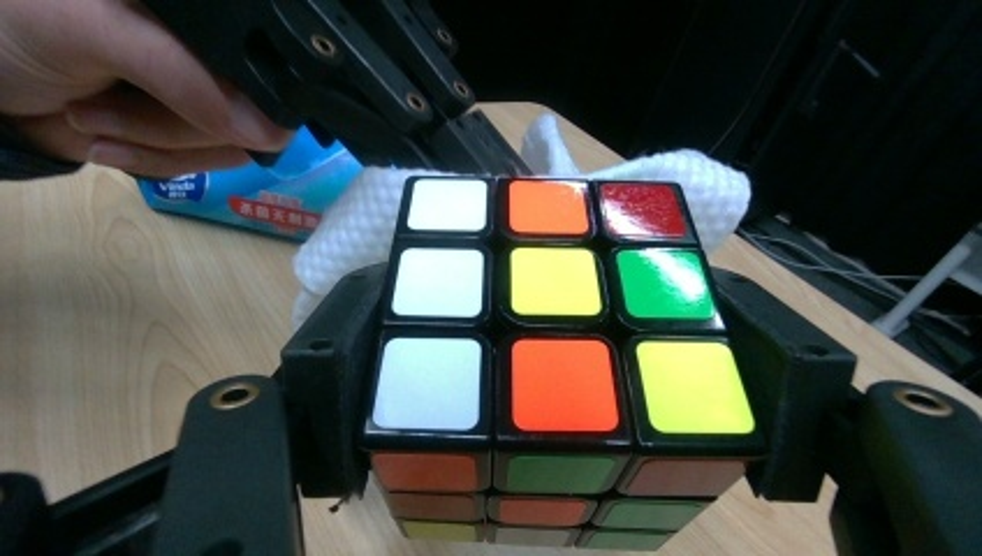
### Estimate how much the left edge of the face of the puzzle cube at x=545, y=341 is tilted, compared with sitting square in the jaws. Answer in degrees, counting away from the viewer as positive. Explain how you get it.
Normal (right, down, forward): x=0.02, y=-0.63, z=-0.78
Line between the fingertips: x=1.00, y=0.01, z=0.01
Result: 0

